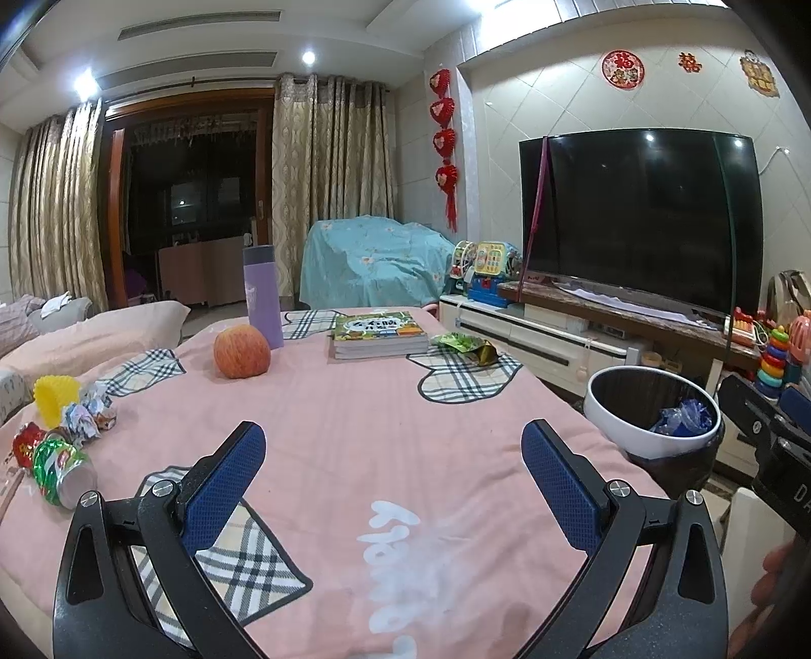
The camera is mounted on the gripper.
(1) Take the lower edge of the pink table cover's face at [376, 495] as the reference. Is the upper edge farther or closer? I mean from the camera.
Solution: Farther.
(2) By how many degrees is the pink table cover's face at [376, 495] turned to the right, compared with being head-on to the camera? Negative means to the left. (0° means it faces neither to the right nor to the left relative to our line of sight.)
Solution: -3
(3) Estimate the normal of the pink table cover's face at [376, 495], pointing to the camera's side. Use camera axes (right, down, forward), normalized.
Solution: (-0.01, -0.96, -0.28)
